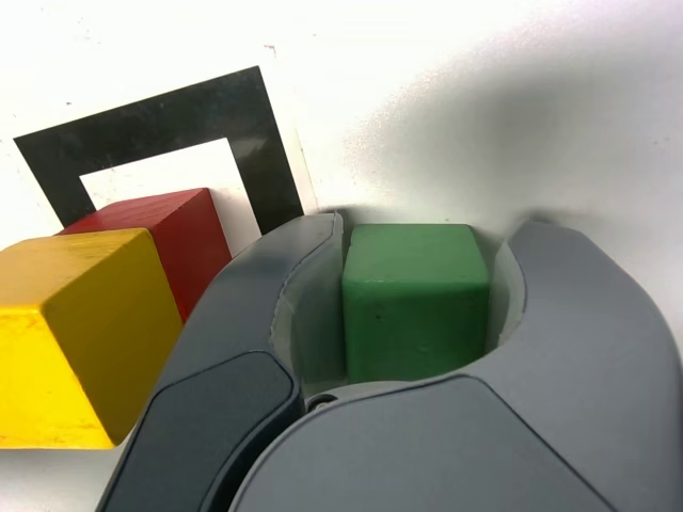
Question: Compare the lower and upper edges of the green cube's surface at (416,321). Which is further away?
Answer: lower

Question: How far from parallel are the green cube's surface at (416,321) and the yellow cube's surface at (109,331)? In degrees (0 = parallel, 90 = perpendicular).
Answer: 88 degrees

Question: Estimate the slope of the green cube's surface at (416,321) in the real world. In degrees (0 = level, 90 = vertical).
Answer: 3 degrees

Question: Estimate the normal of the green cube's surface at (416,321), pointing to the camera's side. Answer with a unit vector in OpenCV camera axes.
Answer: (-0.10, 0.40, -0.91)

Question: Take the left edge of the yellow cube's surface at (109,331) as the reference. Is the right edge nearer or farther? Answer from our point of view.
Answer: farther

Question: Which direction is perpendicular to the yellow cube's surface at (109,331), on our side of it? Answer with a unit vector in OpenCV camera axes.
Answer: (0.98, -0.11, -0.19)

